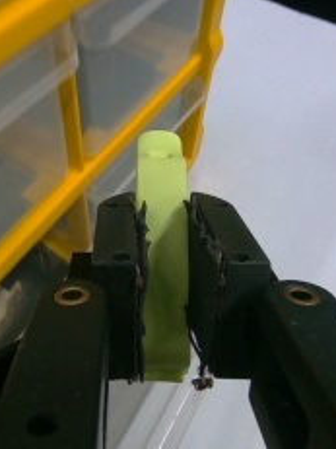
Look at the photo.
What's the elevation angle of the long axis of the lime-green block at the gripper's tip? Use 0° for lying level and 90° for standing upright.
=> 17°
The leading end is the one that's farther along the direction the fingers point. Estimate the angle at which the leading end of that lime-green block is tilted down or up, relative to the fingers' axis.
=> up by 56°
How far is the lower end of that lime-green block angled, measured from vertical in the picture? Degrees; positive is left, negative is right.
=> -2
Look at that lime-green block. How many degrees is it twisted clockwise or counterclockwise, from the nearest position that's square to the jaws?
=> 0°
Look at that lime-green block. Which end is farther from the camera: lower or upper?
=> upper
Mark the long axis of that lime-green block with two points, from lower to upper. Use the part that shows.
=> <169, 381> and <162, 130>
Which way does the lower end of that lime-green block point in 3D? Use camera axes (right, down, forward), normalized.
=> x=0.03, y=0.96, z=-0.27
